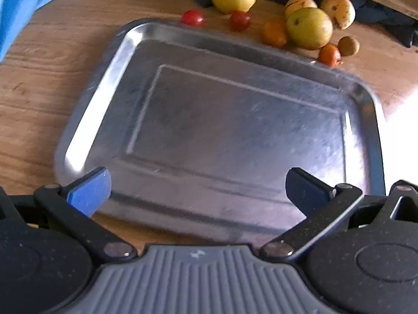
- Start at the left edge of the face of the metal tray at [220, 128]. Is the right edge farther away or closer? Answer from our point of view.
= farther away
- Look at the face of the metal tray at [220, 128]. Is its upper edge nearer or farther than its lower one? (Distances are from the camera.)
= farther
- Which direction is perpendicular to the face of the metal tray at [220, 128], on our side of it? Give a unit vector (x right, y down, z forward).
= (0.17, -0.36, -0.92)
